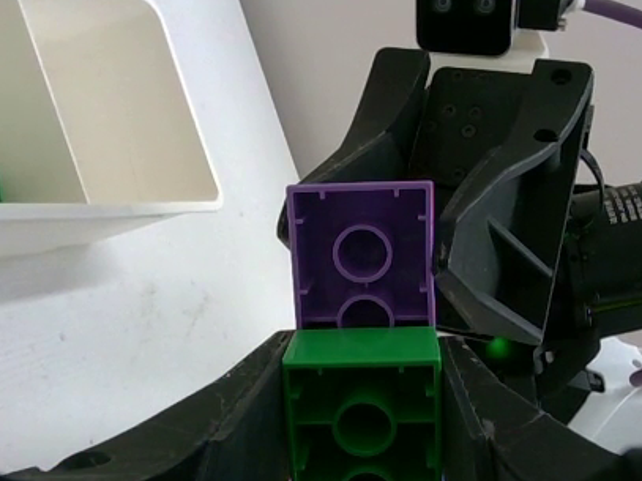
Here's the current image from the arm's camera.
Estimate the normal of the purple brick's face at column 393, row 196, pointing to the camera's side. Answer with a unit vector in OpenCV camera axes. [-0.13, 0.18, -0.98]
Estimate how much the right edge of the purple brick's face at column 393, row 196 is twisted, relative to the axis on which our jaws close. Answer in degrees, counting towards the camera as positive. 0
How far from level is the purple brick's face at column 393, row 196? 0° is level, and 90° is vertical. 79 degrees
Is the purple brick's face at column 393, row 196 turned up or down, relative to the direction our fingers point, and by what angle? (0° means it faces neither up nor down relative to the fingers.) 37 degrees up
